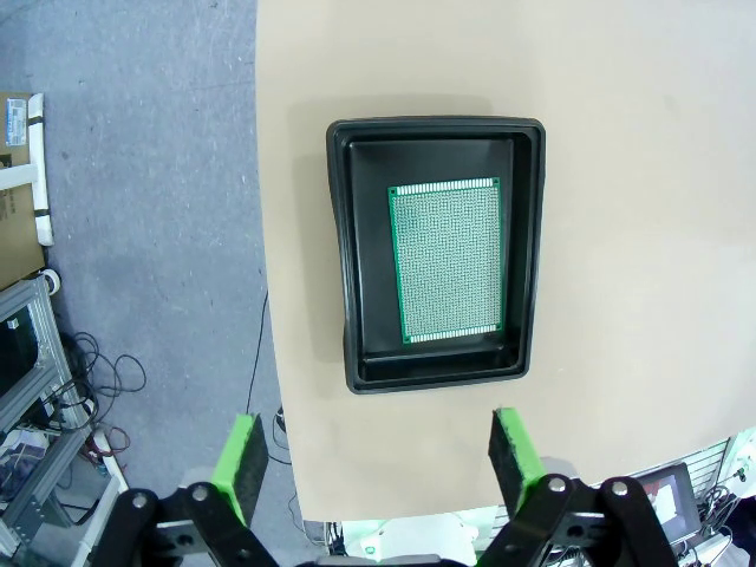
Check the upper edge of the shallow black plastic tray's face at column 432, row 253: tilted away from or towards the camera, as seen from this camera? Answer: Towards the camera.
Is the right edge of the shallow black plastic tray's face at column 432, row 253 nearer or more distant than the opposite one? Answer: More distant.
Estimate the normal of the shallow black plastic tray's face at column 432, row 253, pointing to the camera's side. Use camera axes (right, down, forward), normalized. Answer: x=0.08, y=0.34, z=-0.94
